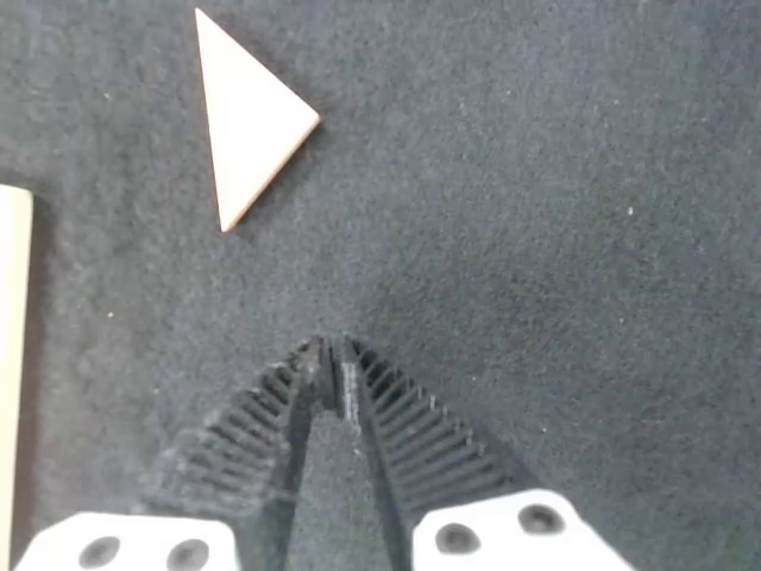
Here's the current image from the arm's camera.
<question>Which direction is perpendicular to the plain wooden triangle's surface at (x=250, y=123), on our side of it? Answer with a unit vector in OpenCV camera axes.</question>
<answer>x=0.03, y=0.19, z=-0.98</answer>
